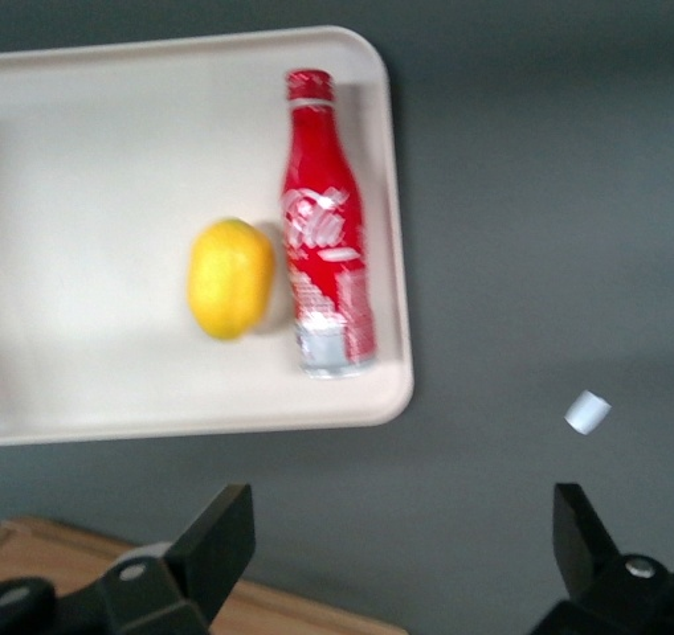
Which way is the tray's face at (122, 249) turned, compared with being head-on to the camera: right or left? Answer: Left
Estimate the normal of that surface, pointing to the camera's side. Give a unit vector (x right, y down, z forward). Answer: (-0.19, 0.19, -0.96)
